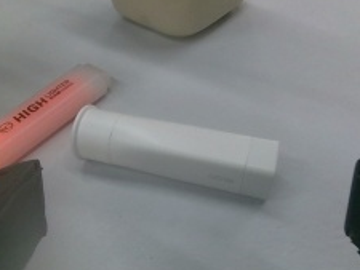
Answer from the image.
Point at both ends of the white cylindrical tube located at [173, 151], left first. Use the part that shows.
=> [73, 129] and [275, 174]
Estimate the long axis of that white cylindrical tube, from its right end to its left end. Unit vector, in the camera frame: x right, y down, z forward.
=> (-0.96, -0.21, 0.18)
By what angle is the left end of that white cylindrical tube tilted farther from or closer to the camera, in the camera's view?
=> 12° farther
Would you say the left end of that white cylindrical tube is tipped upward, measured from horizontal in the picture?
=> yes
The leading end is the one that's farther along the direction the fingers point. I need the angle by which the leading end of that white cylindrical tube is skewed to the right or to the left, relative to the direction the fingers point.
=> 74° left
